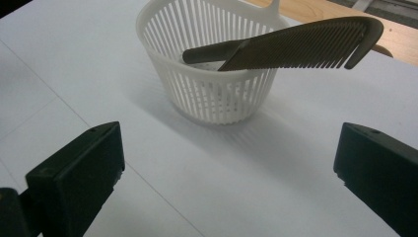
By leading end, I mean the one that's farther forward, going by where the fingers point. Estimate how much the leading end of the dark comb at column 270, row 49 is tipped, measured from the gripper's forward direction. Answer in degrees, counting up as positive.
-5
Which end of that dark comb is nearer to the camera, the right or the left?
right
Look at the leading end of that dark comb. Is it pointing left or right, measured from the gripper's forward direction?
left
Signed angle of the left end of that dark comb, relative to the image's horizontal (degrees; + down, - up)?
6
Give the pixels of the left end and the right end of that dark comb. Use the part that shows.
column 183, row 58 and column 381, row 38
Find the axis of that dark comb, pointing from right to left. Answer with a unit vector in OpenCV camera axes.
x=-0.54, y=-0.19, z=0.82
